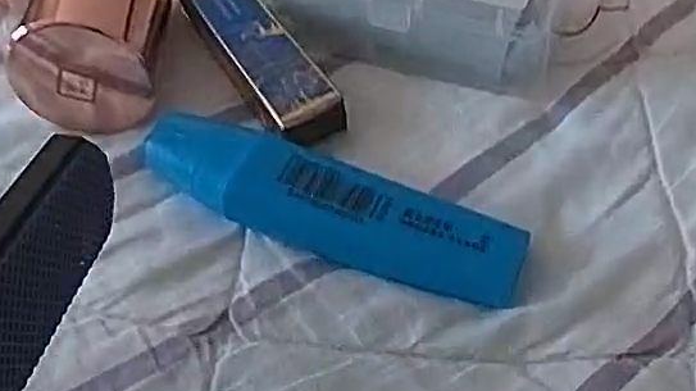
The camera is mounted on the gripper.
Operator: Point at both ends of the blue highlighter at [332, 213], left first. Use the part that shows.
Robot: [146, 135] and [522, 277]
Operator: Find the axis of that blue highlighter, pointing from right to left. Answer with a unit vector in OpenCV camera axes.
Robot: (-0.91, -0.34, 0.23)
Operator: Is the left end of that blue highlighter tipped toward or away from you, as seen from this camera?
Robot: Away.
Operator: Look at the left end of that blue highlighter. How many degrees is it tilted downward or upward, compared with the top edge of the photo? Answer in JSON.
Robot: {"direction": "up", "degrees": 21}
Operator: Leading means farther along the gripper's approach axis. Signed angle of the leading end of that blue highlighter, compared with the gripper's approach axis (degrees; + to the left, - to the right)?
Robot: 73
